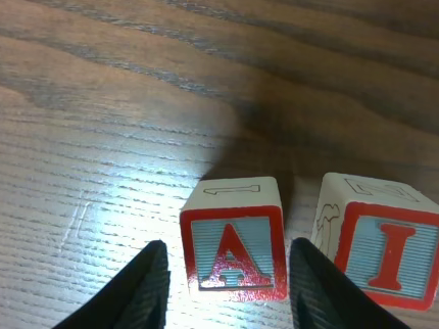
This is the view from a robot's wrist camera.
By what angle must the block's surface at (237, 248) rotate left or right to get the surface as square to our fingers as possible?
turn it right by 4°
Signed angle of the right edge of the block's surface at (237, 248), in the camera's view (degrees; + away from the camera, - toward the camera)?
-2
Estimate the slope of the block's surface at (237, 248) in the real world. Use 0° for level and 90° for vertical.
4°
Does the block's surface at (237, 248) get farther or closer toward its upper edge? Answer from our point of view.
closer
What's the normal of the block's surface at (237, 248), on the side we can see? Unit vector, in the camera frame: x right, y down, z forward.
[-0.09, 0.16, -0.98]
